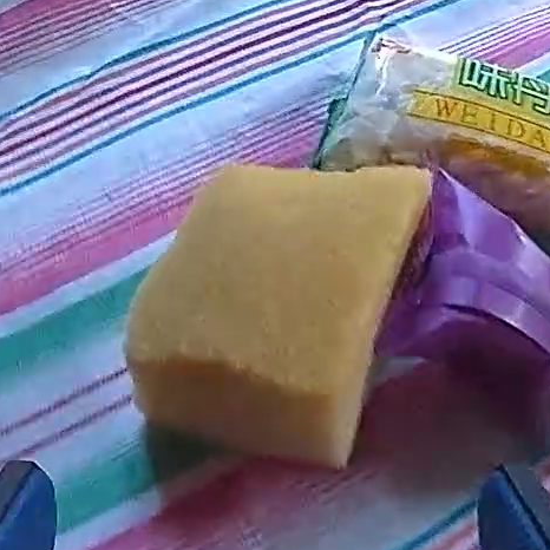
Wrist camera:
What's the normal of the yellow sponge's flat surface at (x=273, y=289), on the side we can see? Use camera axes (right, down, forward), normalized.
x=-0.12, y=-0.52, z=-0.84
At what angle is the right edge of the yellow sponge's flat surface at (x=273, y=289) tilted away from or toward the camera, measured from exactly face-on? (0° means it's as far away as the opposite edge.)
Toward by 8 deg
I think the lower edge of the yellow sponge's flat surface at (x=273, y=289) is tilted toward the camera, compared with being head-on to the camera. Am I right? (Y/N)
Y
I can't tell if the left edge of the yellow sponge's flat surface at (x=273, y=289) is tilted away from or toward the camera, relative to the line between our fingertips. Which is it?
Away
